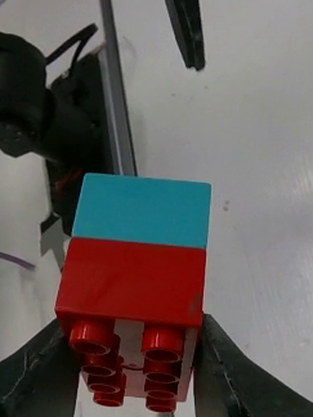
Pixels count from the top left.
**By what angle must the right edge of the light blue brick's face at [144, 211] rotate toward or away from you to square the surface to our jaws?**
Turn it 1° away from me

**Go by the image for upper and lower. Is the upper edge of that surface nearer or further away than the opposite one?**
Further away

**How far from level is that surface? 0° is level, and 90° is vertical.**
38°

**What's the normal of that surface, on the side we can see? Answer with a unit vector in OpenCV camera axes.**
(-0.03, -0.55, -0.83)

